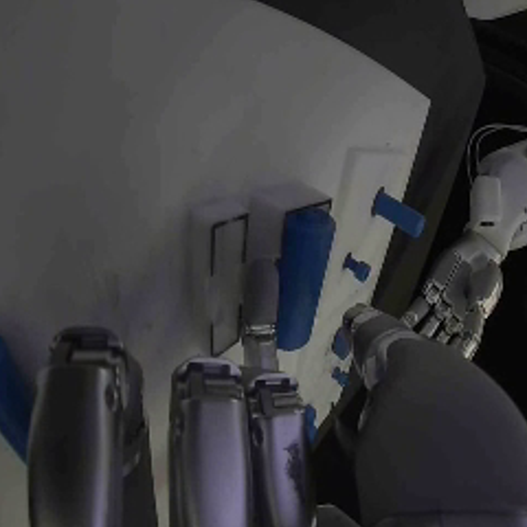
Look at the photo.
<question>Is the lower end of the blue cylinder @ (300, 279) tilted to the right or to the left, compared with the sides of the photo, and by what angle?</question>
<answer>Left by 7°.</answer>
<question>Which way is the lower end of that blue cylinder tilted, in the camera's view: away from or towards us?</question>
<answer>Away.</answer>
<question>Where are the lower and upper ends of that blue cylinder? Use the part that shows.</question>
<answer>(291, 351) and (309, 206)</answer>
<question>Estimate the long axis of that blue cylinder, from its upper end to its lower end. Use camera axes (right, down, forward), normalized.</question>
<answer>x=-0.07, y=0.87, z=0.48</answer>
